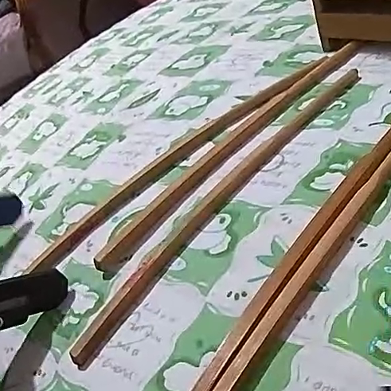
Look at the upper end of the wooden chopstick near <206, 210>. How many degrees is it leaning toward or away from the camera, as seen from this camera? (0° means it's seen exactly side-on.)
25 deg away.
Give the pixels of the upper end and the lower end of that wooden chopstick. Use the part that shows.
<357, 72> and <75, 364>
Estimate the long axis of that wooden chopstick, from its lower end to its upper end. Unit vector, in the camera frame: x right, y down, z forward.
[0.68, -0.64, 0.37]
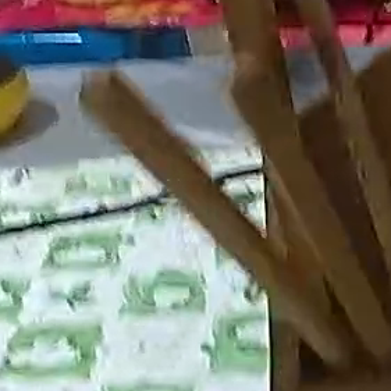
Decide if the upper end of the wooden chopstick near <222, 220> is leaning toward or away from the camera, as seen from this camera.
Toward.
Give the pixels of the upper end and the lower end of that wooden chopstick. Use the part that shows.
<89, 77> and <353, 363>
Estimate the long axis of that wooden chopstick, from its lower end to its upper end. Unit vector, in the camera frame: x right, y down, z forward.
[-0.53, -0.57, -0.62]
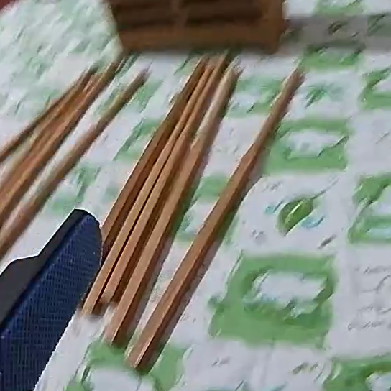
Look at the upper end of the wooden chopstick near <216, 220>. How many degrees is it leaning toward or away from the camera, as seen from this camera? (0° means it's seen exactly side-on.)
35 deg away.
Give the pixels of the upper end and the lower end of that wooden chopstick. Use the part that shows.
<300, 70> and <133, 368>
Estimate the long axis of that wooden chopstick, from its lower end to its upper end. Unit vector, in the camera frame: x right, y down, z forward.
[0.46, -0.73, 0.51]
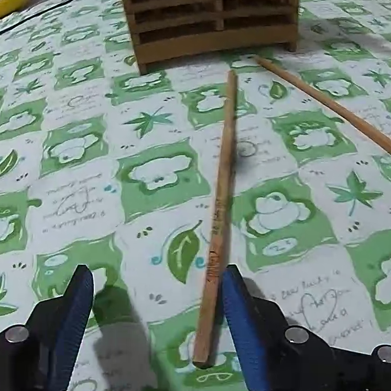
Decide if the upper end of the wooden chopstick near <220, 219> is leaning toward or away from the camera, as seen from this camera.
Away.
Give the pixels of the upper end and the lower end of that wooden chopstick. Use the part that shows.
<232, 70> and <198, 367>
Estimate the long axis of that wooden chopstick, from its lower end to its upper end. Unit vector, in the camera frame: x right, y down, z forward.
[0.13, -0.77, 0.62]
